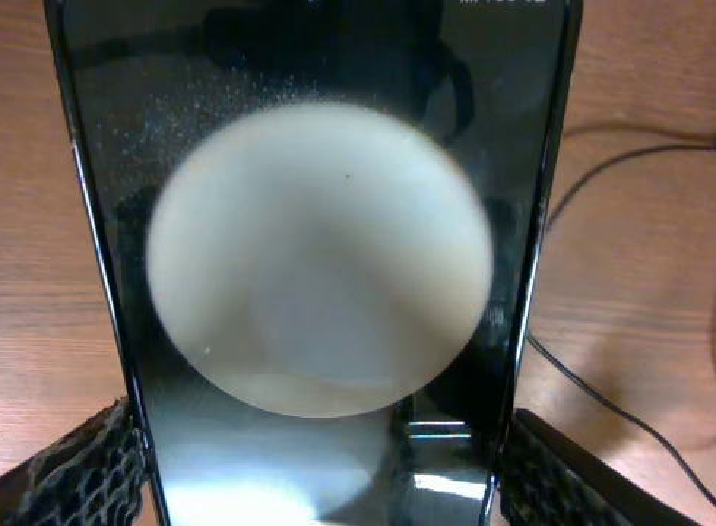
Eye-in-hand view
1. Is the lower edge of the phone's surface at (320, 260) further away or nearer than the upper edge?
further away
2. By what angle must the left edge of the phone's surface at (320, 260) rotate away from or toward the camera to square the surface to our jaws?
turn it away from the camera by 1°
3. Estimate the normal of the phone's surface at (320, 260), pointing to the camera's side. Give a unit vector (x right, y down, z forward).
x=0.07, y=0.35, z=-0.94
